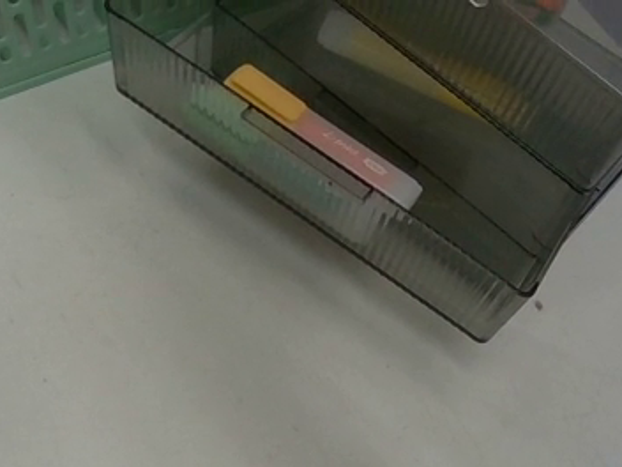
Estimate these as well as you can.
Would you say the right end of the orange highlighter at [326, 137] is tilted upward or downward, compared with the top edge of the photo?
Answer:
Downward.
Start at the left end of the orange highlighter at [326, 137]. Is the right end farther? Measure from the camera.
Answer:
No.
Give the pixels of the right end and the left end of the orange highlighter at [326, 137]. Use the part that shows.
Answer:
[416, 200] and [230, 71]
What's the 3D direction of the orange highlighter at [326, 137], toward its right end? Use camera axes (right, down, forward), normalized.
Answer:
x=0.82, y=0.55, z=-0.15
